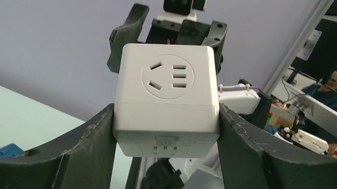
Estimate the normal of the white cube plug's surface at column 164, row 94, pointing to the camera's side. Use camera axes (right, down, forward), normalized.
x=0.07, y=-0.44, z=-0.90
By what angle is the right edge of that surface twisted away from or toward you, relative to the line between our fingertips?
away by 5 degrees
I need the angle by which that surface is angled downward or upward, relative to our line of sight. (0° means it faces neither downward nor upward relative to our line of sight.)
up by 26 degrees
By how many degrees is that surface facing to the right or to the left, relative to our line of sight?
right by 3 degrees
